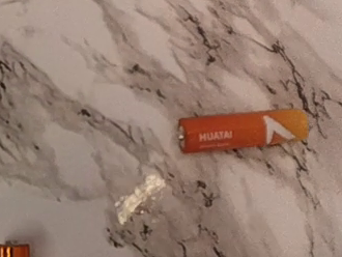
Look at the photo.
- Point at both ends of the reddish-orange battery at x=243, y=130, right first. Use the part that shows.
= x=307, y=124 and x=179, y=137
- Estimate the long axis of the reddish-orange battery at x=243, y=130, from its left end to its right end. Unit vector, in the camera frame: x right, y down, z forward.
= (0.96, -0.10, 0.26)
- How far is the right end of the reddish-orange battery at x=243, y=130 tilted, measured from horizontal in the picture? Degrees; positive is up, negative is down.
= 6
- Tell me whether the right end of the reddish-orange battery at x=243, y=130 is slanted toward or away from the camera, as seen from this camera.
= Away
